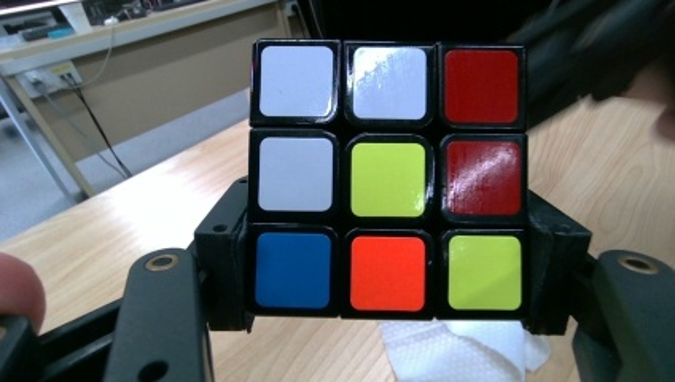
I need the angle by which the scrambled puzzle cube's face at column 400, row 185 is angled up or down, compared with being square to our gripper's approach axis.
up by 16 degrees
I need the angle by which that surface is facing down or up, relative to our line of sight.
down by 1 degree
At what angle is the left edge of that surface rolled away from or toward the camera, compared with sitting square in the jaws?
away by 1 degree
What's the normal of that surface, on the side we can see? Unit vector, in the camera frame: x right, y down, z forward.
(-0.01, 0.03, -1.00)
